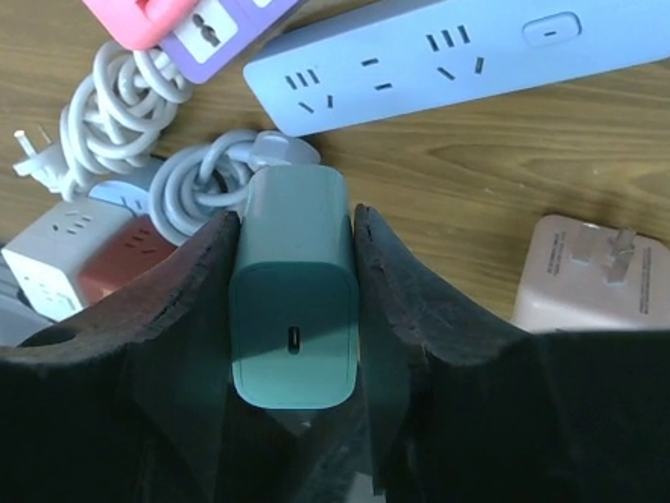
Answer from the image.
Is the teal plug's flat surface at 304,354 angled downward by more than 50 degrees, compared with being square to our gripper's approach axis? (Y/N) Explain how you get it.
Normal (right, down, forward): (0.02, 0.56, -0.83)
Fingers: (-0.02, -0.87, 0.50)
Result: N
